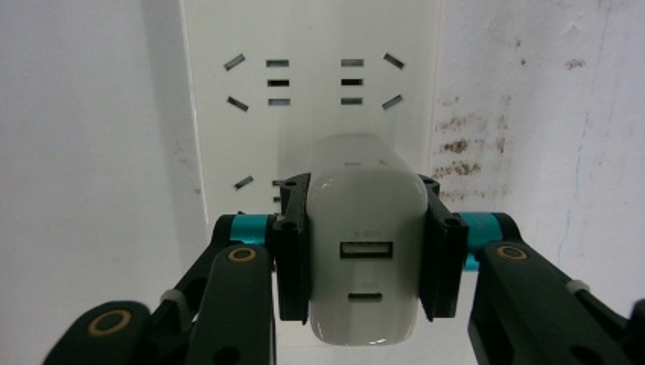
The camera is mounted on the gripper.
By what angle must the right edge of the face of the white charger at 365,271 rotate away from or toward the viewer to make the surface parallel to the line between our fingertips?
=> Turn it 1 degree toward the viewer.
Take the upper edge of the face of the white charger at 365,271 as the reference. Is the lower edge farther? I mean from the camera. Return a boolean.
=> True
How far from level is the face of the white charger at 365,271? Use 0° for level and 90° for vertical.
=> 2 degrees.
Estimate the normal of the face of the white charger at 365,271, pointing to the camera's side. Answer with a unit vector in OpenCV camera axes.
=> (0.02, 0.30, -0.95)
